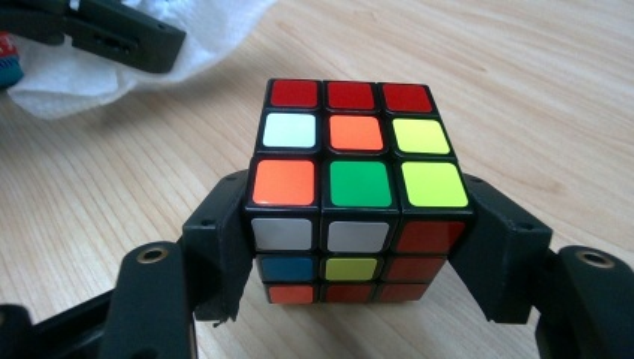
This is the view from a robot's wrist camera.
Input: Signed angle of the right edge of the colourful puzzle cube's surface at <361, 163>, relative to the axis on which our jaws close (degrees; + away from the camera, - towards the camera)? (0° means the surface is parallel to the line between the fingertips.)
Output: 2
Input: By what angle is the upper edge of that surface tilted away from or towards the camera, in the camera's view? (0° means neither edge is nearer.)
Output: 38 degrees away.
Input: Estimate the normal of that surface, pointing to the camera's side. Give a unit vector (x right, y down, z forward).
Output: [0.04, -0.57, -0.82]
